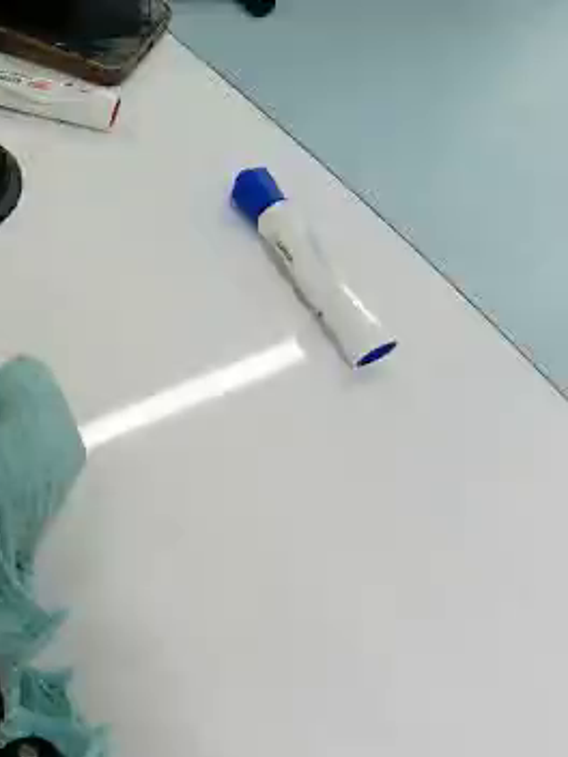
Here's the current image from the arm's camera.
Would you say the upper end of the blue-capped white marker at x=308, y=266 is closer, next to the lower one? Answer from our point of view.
no
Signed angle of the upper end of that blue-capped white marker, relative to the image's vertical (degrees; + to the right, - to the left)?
-36
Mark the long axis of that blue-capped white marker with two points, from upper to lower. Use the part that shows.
x=240, y=174 and x=375, y=360
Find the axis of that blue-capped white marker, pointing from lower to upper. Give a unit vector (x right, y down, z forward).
x=-0.48, y=-0.82, z=0.30
